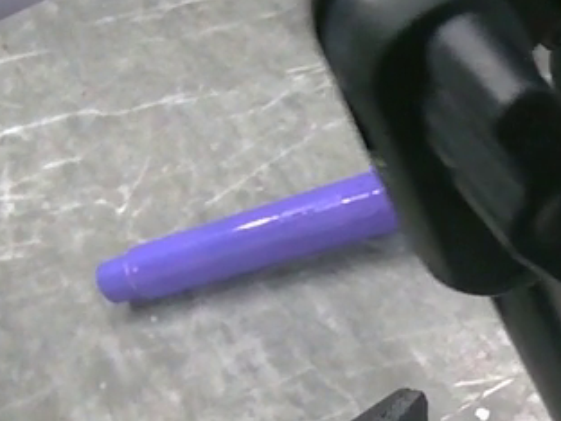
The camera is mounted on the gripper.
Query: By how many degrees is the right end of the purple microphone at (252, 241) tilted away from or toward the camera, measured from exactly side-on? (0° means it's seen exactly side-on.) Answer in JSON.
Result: {"direction": "toward", "degrees": 24}
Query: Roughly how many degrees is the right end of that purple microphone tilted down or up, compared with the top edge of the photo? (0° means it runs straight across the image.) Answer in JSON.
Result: {"direction": "up", "degrees": 17}
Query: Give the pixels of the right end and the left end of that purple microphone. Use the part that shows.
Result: (389, 198) and (100, 288)
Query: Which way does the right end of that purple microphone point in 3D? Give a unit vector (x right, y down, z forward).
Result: (0.88, -0.31, -0.36)
